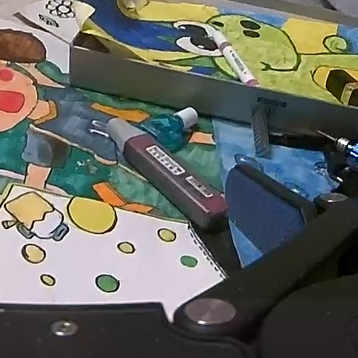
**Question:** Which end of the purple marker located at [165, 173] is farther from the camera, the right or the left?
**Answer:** left

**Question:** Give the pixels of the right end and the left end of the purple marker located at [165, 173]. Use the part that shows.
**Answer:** [223, 225] and [106, 120]

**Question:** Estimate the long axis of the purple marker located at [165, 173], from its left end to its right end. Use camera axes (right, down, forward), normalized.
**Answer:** (0.61, 0.54, -0.57)

